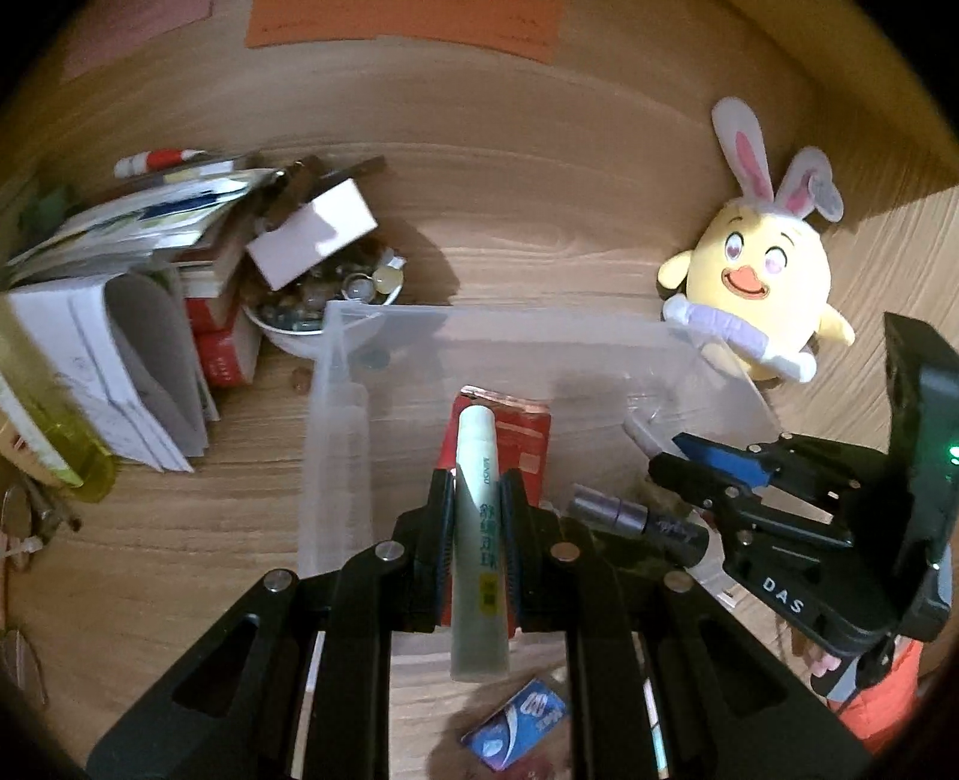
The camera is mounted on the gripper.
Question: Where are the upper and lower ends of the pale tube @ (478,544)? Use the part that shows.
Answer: (475,405) and (482,681)

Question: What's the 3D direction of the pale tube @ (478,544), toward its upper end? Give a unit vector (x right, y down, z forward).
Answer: (-0.02, -0.76, 0.65)

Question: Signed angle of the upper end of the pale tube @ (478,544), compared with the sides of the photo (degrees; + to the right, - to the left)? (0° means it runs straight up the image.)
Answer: -1

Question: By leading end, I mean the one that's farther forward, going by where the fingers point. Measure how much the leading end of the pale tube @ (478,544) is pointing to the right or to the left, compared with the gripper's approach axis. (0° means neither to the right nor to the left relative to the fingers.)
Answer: 1 deg to the left

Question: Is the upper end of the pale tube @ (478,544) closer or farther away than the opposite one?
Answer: Farther away

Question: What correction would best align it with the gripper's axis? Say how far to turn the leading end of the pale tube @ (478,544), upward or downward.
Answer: Turn it 34 deg downward

